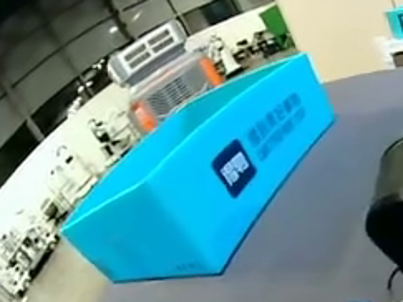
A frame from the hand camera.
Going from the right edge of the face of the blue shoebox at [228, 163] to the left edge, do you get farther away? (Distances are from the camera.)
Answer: No.
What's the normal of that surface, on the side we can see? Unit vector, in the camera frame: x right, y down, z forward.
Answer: [0.63, -0.23, -0.74]
